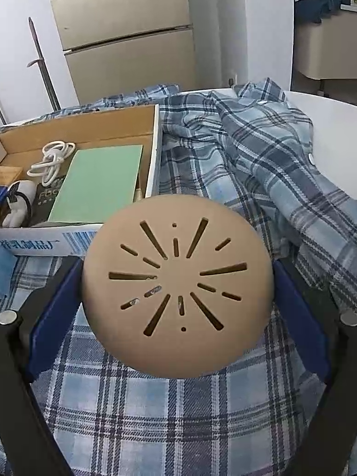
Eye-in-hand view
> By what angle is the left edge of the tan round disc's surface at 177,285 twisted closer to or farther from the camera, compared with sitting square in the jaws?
Farther from the camera by 2 degrees
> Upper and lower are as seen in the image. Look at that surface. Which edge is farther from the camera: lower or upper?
The upper edge
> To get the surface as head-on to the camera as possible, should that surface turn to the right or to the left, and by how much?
Turn it to the right by 1 degree
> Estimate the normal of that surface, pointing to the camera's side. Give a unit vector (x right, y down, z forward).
[-0.02, -0.40, -0.91]
